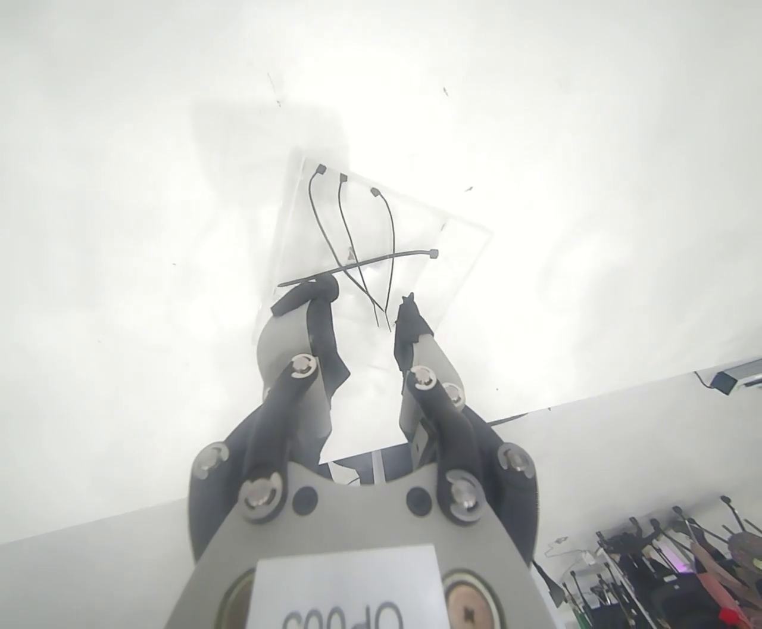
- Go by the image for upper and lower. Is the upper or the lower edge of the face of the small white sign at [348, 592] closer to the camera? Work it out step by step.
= Normal (right, down, forward): x=0.03, y=-0.85, z=-0.52
Result: The lower edge.
